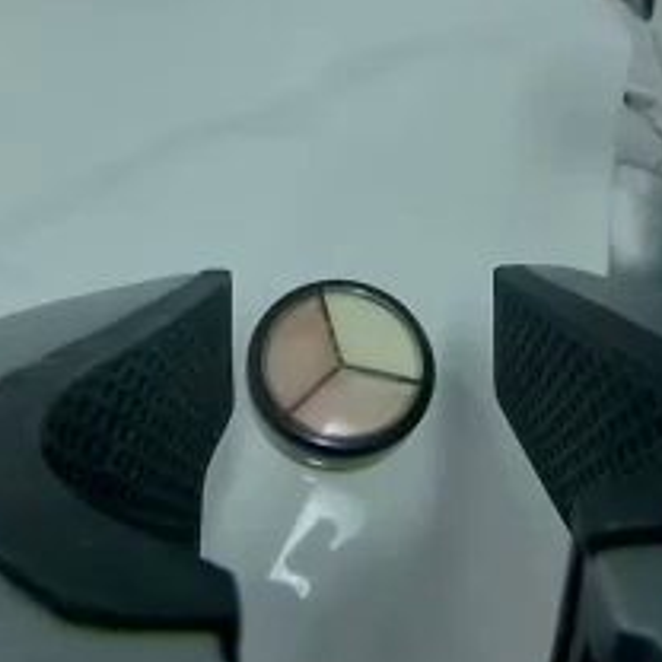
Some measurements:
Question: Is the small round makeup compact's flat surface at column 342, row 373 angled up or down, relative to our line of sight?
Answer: up

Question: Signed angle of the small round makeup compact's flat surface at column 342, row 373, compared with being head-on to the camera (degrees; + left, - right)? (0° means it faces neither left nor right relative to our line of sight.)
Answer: -6

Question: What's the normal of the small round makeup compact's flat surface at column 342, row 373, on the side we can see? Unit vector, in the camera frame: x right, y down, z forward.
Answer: (0.09, -0.40, -0.91)

